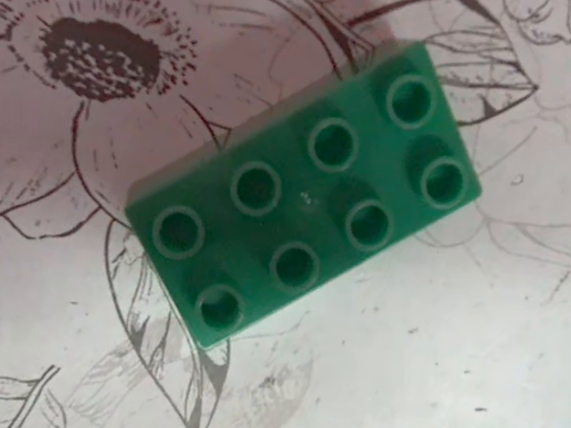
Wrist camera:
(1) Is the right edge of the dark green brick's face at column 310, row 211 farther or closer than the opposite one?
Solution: farther
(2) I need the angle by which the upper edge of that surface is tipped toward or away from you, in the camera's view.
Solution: 10 degrees toward
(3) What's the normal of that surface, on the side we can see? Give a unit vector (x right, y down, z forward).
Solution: [0.15, 0.17, -0.97]
